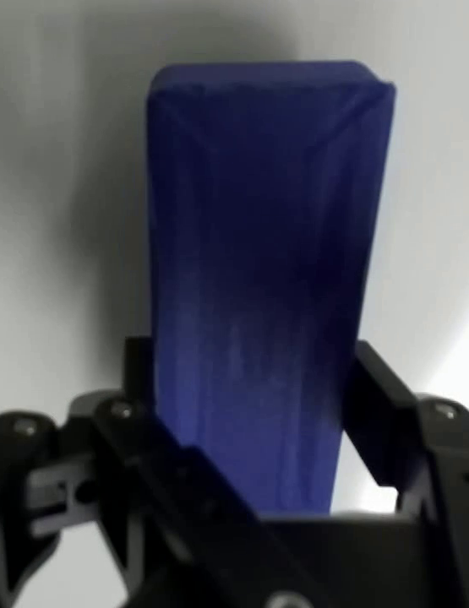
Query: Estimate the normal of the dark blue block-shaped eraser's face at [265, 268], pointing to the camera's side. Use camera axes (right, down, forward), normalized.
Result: [0.10, 0.39, -0.91]
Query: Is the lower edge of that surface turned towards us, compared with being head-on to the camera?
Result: No.
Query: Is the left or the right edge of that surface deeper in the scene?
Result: Right.
